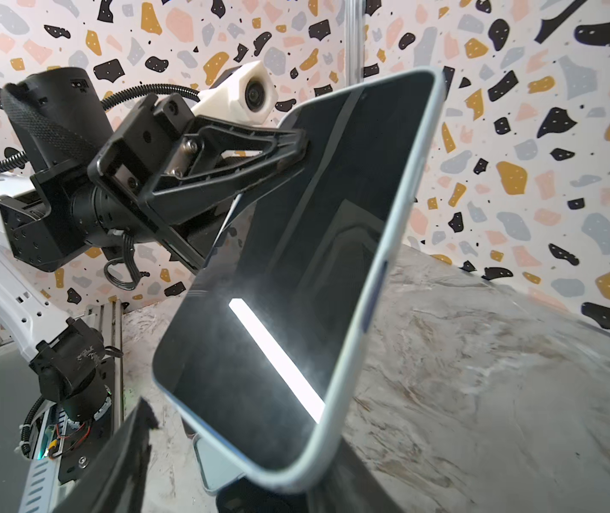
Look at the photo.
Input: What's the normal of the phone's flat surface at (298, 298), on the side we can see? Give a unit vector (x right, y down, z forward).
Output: [-0.42, -0.55, -0.72]
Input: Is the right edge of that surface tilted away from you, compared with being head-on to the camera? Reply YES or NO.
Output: NO
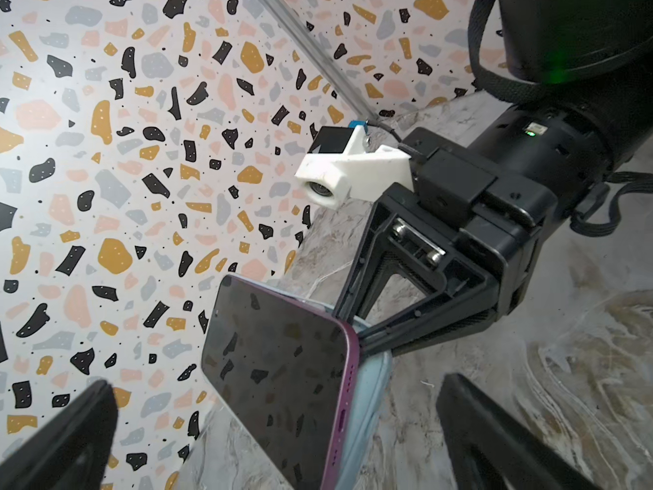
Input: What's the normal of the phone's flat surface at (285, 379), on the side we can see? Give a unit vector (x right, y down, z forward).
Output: [-0.59, -0.27, -0.76]
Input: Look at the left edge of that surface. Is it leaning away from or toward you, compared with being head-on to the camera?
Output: Away from me
